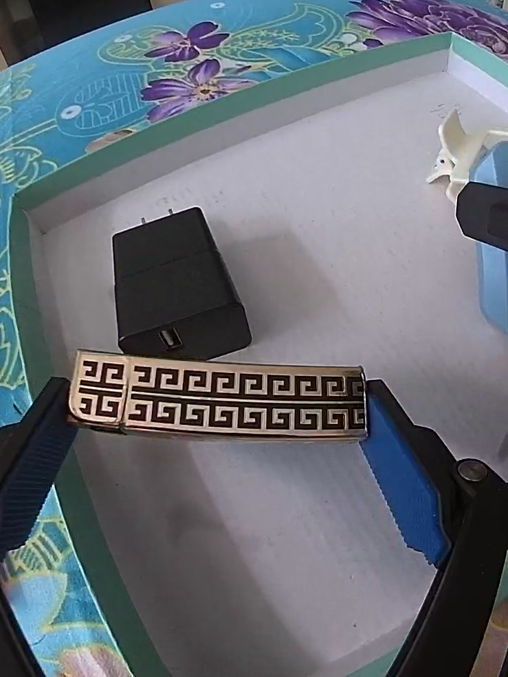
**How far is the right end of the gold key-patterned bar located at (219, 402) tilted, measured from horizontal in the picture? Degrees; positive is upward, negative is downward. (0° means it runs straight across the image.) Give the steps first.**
Ends: right (367, 407); left (71, 385)
Result: -4

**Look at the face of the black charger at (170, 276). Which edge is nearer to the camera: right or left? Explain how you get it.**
Normal (right, down, forward): (-0.11, -0.48, -0.87)
Result: Right.

